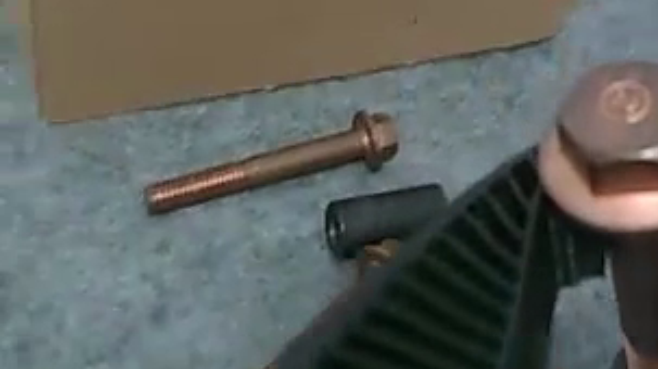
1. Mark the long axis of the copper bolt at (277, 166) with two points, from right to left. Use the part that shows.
(396, 133) and (145, 201)
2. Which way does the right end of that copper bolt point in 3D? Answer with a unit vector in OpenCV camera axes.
(0.93, -0.25, 0.26)
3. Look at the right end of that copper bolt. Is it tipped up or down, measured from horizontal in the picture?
up
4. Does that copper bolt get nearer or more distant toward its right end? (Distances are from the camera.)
more distant
